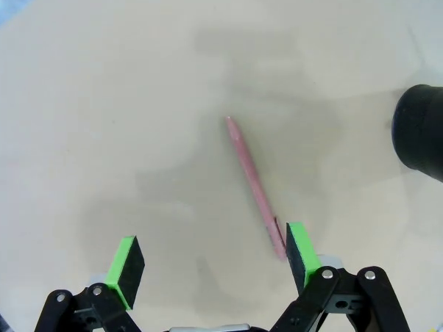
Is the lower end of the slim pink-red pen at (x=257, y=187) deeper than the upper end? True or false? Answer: true
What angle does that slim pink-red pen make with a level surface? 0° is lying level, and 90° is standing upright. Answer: 0 degrees
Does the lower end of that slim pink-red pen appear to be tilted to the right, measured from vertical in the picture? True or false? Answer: true
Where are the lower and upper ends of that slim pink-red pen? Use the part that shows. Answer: (x=285, y=259) and (x=226, y=116)
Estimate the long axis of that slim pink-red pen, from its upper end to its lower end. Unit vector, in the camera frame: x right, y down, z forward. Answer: x=0.40, y=0.89, z=0.21
